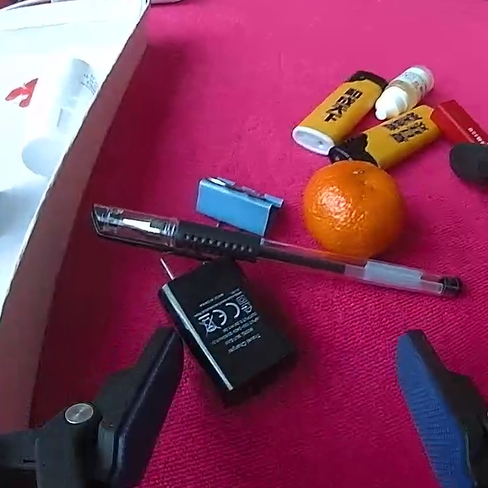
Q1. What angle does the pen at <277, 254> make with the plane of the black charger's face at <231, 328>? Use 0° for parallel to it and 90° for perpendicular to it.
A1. 6 degrees

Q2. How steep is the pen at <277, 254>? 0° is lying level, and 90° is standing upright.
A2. 10 degrees

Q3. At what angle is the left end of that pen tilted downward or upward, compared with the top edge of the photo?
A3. 10 degrees up

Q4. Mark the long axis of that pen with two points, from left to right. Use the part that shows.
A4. <90, 219> and <464, 287>

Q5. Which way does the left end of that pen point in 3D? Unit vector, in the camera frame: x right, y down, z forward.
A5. [-0.98, -0.18, -0.07]

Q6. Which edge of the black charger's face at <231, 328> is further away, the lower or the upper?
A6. upper

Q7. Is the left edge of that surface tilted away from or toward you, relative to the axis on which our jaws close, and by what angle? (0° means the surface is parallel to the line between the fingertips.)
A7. 8 degrees toward

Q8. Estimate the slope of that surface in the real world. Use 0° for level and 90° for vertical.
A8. 4 degrees

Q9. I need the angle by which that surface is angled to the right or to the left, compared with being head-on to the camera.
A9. 2 degrees right

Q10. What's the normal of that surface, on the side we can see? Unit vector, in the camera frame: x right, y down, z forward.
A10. [0.06, -0.57, -0.82]

